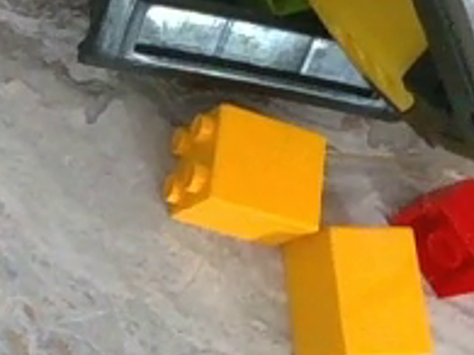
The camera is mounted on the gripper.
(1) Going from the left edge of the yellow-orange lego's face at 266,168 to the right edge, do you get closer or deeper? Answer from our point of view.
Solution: deeper
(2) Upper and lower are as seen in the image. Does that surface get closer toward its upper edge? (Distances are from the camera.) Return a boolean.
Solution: false
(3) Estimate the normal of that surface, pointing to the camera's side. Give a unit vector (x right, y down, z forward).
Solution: (0.44, -0.20, -0.87)
